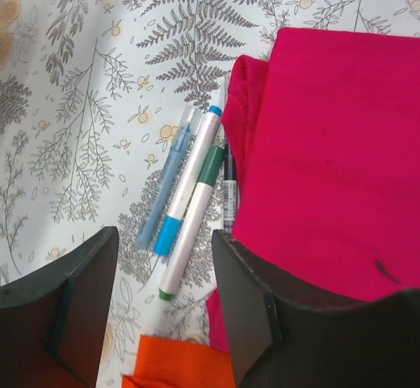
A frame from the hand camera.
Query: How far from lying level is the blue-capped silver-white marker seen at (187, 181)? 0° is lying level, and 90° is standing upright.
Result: 2 deg
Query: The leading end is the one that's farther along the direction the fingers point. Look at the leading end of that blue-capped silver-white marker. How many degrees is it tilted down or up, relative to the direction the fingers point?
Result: 36 deg up
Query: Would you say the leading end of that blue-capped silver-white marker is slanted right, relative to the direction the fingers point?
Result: yes
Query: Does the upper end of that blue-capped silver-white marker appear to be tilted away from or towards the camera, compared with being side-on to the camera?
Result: away from the camera
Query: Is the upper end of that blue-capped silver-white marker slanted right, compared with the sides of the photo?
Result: yes
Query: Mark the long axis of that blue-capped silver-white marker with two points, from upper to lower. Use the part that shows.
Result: (216, 106) and (159, 254)
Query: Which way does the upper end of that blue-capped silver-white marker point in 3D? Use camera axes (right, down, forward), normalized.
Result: [0.35, -0.93, 0.12]
